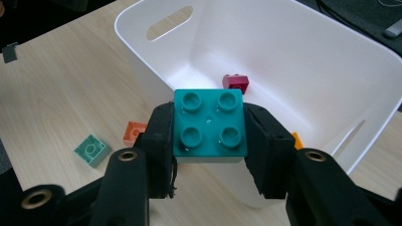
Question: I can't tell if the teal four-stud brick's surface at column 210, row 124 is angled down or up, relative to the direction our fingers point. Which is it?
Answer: Up.

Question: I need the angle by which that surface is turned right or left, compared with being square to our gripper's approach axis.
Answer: Left by 1 degree.

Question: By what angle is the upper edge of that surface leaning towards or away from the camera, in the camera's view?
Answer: Away from the camera by 19 degrees.

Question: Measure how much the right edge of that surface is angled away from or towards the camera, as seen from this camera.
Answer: Away from the camera by 5 degrees.

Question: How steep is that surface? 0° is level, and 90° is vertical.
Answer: 8 degrees.

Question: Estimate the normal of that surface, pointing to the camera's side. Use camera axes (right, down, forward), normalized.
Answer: x=0.05, y=-0.37, z=-0.93

